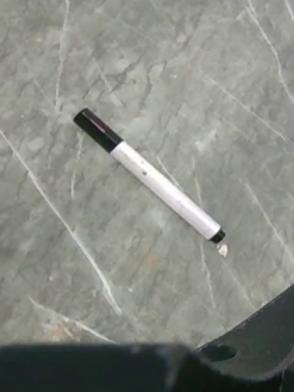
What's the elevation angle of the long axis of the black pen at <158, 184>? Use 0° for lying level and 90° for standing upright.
1°.

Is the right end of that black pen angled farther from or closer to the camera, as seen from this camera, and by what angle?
Farther by 2°.

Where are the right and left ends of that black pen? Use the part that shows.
<232, 248> and <78, 112>

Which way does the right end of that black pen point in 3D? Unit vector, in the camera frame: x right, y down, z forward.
(0.73, 0.68, 0.04)

